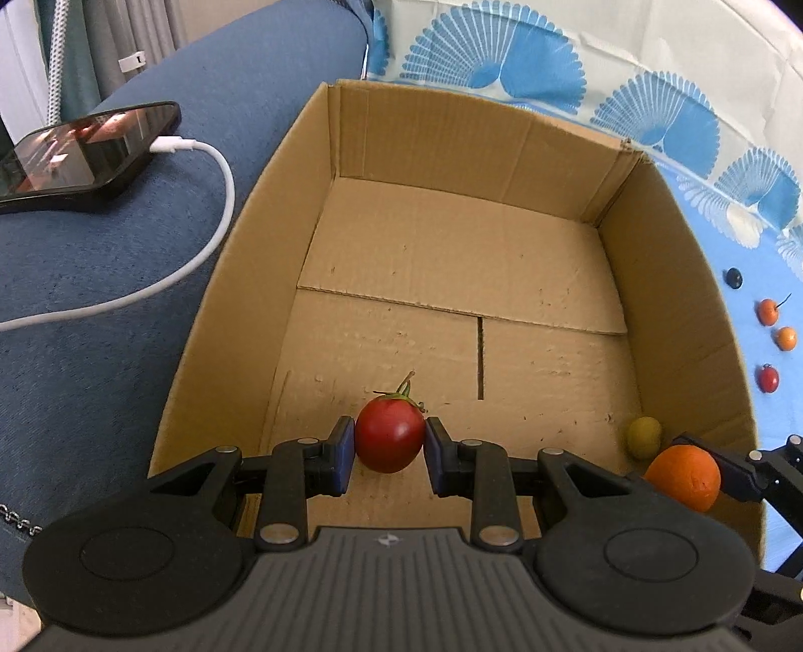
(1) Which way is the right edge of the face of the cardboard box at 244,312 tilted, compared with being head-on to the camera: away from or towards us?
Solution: away
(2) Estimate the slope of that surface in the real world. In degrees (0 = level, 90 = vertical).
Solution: 87°
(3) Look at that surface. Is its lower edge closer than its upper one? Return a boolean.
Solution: false
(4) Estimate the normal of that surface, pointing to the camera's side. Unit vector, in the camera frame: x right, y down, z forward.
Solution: [0.99, 0.10, -0.01]
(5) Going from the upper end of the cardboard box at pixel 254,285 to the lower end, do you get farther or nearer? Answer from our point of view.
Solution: nearer
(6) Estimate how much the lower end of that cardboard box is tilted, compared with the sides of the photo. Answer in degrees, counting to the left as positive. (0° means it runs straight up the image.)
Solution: 18
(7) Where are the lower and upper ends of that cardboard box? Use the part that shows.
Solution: 203,490 and 336,90
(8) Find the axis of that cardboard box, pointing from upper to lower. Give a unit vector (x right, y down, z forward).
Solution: [-0.10, 0.88, -0.46]
